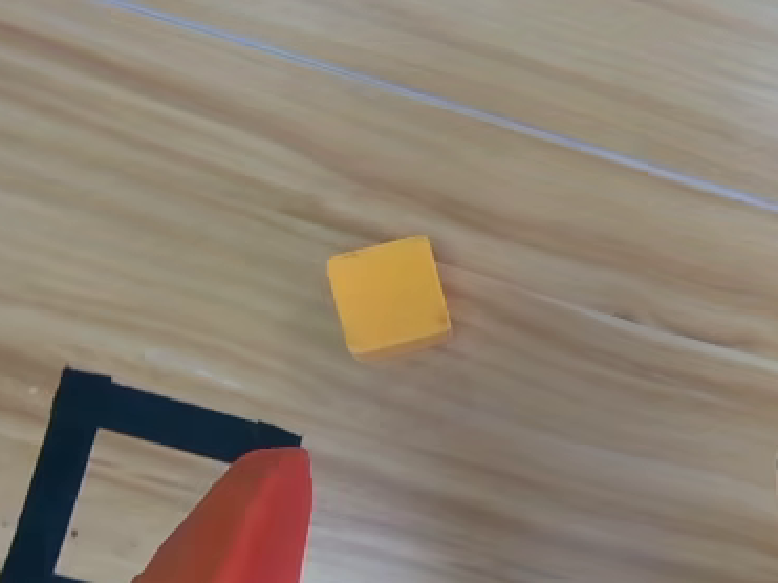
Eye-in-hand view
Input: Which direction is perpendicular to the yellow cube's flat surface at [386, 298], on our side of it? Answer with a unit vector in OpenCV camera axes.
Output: (-0.08, -0.17, -0.98)
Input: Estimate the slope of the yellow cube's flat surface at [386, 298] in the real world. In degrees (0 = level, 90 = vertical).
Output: 1 deg
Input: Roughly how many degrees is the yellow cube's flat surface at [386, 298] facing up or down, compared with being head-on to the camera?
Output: up by 10 deg
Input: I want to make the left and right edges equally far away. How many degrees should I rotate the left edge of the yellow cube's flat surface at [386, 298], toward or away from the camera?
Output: turn it toward the camera by 5 deg
